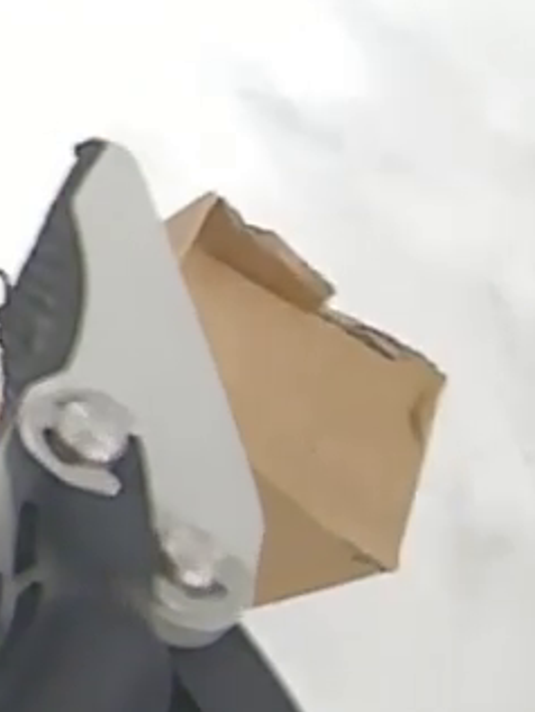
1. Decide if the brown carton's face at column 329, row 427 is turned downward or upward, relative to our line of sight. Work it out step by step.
Normal (right, down, forward): [0.70, -0.23, -0.68]
Result: up
